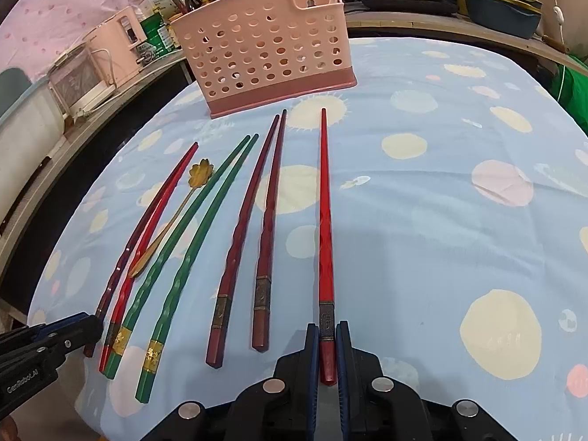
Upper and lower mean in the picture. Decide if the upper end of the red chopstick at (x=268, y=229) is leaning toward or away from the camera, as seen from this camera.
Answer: away
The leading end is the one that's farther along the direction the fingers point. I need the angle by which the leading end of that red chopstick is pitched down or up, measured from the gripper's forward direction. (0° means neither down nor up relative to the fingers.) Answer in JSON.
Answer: {"direction": "up", "degrees": 43}
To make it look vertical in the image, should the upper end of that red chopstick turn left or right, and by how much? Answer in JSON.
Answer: {"turn": "left", "degrees": 6}
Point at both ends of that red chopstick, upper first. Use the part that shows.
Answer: (x=285, y=109) and (x=260, y=351)
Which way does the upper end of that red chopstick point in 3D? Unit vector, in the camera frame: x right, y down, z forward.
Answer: x=0.02, y=-0.75, z=0.66
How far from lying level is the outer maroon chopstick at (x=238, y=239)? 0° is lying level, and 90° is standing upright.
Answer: 0 degrees
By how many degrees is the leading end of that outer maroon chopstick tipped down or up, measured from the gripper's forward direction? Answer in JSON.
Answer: {"direction": "up", "degrees": 44}
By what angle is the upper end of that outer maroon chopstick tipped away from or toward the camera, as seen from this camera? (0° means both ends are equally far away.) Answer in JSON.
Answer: {"direction": "away", "degrees": 44}
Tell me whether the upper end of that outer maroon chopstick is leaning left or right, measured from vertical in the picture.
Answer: right
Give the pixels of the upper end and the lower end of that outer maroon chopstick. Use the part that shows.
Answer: (x=277, y=115) and (x=213, y=367)
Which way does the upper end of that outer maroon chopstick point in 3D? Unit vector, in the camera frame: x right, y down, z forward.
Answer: x=0.10, y=-0.76, z=0.64
